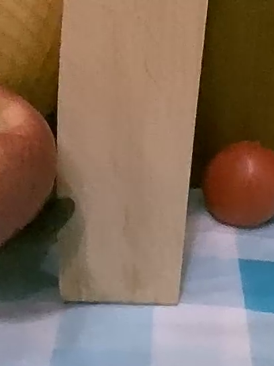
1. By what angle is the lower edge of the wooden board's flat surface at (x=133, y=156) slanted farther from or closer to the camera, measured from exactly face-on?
farther from the camera by 10 degrees
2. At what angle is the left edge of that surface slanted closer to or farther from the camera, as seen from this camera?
farther from the camera by 3 degrees
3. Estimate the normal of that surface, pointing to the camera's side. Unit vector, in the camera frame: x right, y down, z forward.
x=-0.05, y=0.22, z=-0.97
